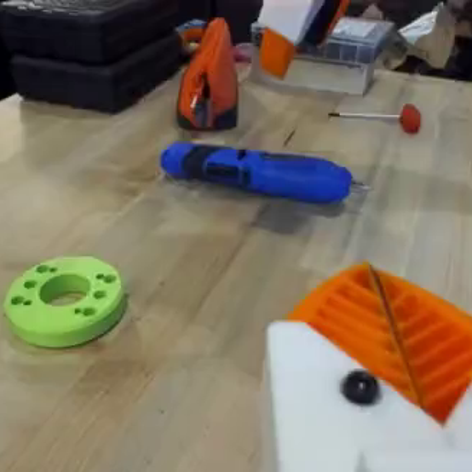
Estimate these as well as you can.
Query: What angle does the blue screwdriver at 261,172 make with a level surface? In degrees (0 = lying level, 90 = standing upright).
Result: 2°
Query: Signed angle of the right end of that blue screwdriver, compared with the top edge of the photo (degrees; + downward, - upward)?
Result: 9
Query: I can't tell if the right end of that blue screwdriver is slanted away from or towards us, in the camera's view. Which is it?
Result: towards
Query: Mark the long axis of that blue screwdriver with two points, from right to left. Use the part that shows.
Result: 361,187 and 161,157
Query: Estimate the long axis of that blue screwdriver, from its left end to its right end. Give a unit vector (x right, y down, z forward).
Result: [0.94, 0.18, -0.29]
